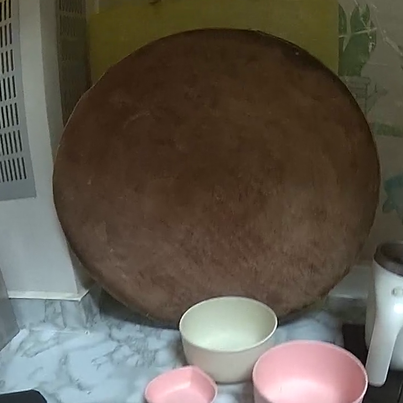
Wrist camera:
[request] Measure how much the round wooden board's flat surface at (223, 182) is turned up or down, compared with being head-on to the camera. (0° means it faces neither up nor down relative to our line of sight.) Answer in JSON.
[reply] {"direction": "down", "degrees": 16}
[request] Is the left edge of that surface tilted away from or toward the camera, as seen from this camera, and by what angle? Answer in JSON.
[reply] {"direction": "away", "degrees": 4}
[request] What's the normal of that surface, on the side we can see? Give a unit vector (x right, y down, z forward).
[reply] [-0.11, 0.32, -0.94]
